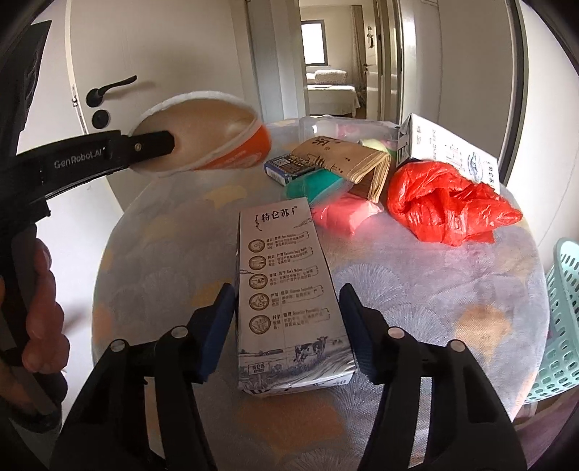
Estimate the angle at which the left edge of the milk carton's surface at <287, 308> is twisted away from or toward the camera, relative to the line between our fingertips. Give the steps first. Normal (right, down, forward): [-0.11, -0.72, -0.68]
Line between the fingertips: [1.00, 0.00, 0.01]
Result: away by 7 degrees
